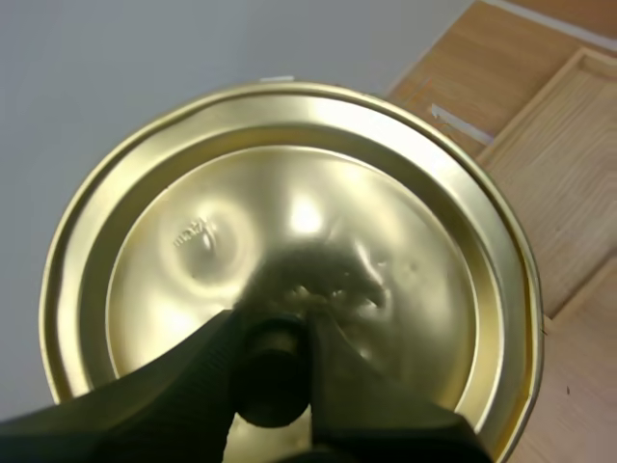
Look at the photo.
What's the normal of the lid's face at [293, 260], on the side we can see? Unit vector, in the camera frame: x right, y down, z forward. [-0.03, 0.09, -1.00]
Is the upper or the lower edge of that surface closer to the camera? Upper.
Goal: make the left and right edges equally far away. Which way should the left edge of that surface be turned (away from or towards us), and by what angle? Turn it towards us by 4 deg.
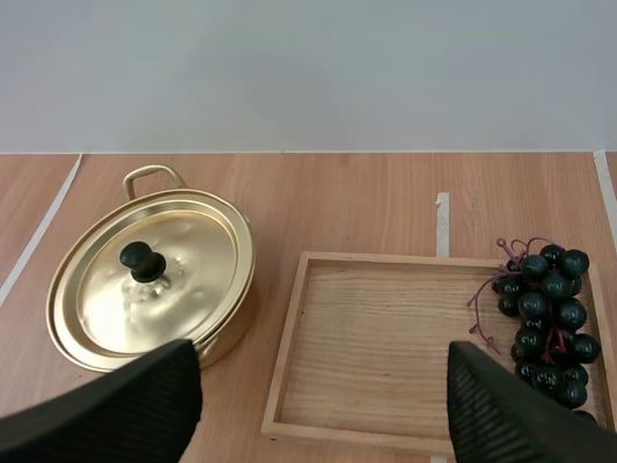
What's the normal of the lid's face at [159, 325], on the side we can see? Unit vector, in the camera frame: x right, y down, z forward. [-0.25, -0.57, -0.79]
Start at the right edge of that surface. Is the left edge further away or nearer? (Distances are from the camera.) Further away.
